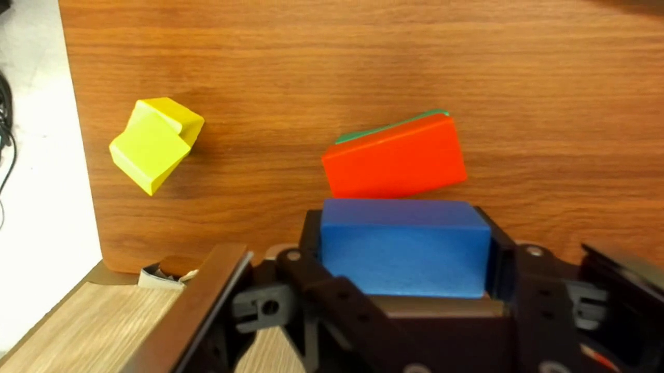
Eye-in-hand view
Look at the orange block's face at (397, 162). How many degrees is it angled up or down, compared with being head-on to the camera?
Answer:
down by 12 deg
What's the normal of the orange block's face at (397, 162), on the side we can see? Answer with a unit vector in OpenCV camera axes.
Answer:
x=-0.14, y=0.27, z=-0.95
